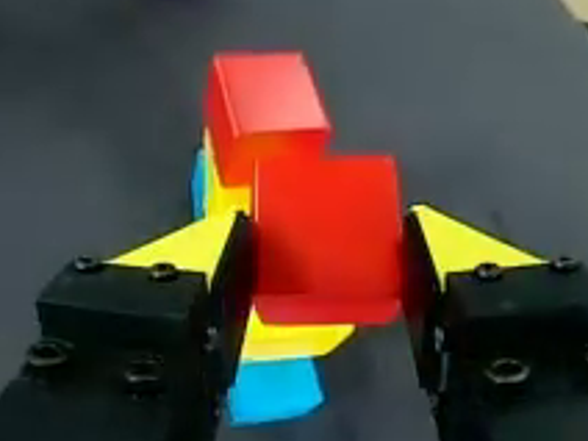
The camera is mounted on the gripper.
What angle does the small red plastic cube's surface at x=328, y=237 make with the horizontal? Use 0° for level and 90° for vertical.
22°
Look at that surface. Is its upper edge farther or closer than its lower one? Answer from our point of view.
Farther
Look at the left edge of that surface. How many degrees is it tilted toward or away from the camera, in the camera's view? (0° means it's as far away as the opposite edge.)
Away by 1°
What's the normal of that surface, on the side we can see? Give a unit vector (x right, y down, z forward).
(-0.06, -0.27, -0.96)
